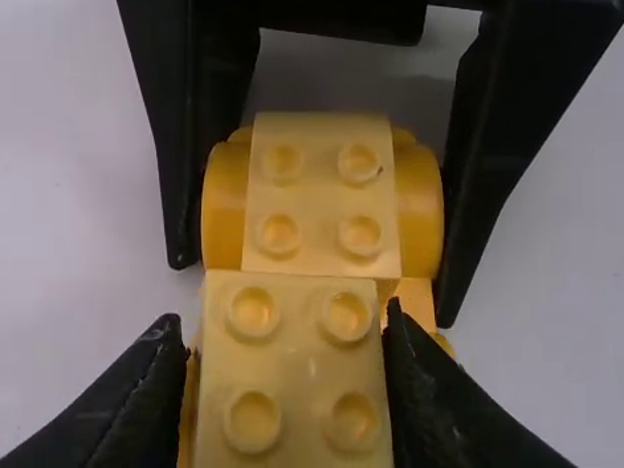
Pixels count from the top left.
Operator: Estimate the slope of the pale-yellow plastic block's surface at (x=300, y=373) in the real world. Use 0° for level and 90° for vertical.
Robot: 4°
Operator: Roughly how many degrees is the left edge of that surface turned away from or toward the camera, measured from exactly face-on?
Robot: toward the camera by 3°
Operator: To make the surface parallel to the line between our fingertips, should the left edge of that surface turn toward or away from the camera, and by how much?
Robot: turn it away from the camera by 1°
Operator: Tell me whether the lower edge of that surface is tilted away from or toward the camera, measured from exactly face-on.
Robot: toward the camera
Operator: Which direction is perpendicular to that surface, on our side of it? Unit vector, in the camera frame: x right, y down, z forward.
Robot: x=0.06, y=-0.39, z=-0.92
